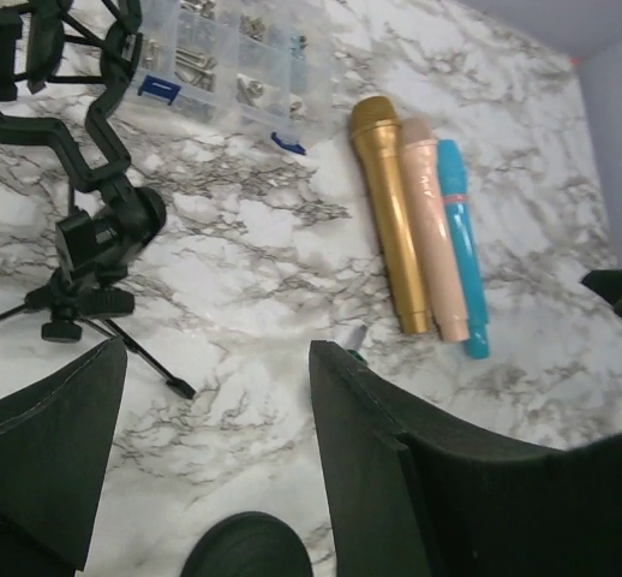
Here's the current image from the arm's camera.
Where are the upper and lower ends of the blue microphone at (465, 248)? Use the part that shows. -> (443, 139) and (485, 357)
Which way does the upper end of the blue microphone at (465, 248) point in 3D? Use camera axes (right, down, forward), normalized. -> [-0.18, -0.98, 0.02]
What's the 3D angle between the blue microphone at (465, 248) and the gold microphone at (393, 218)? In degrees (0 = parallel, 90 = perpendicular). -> 2 degrees
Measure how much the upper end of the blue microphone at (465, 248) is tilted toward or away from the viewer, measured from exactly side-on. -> 3 degrees away from the viewer
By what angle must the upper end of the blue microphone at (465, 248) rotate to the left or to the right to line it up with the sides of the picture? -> turn it 11 degrees to the right
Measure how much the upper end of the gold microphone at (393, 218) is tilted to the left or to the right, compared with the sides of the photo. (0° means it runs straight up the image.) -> 12 degrees to the left
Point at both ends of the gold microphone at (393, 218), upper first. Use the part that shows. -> (367, 99) and (417, 333)
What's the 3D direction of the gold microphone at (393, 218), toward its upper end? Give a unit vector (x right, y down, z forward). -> [-0.20, -0.98, 0.00]
